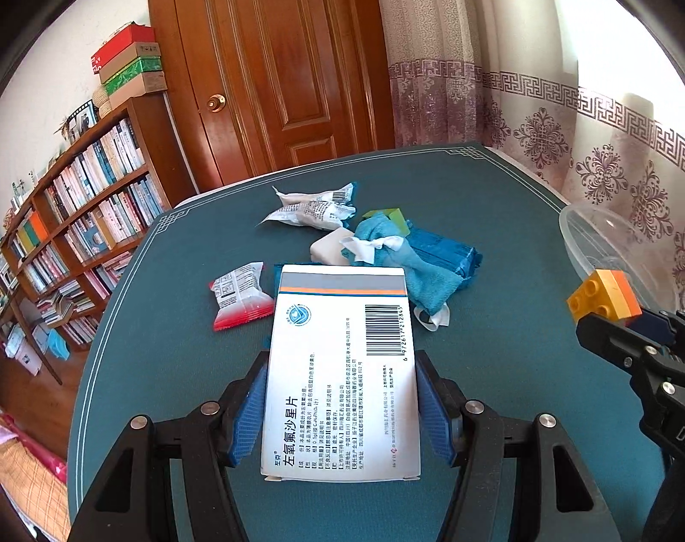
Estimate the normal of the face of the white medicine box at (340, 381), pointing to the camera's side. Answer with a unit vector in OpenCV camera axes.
(0.04, -0.58, -0.81)
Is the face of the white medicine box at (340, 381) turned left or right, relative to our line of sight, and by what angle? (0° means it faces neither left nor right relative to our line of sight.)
Right by 2°.
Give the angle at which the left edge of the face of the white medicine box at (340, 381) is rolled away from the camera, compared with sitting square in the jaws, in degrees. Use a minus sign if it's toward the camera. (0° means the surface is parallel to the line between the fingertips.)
-2
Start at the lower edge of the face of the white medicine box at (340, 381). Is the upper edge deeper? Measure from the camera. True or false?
True.
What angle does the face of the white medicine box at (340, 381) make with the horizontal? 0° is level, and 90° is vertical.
14°.
